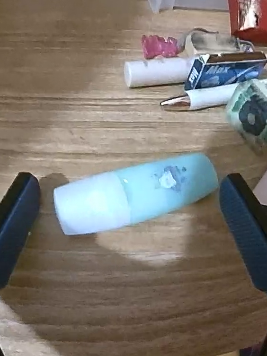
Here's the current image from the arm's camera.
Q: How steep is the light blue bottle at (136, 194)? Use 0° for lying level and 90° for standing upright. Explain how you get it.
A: Ends: left (57, 215); right (215, 168)
Axis, right to left (right, down, forward): (-0.92, 0.26, -0.28)
Up: (0.12, -0.43, -0.89)
Result: 1°
